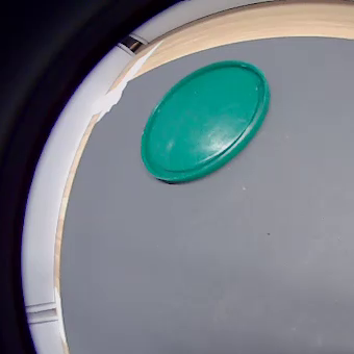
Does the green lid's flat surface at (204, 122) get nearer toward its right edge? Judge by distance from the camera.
yes
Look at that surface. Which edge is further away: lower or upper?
upper
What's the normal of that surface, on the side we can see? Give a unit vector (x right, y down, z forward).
(-0.56, -0.29, -0.77)
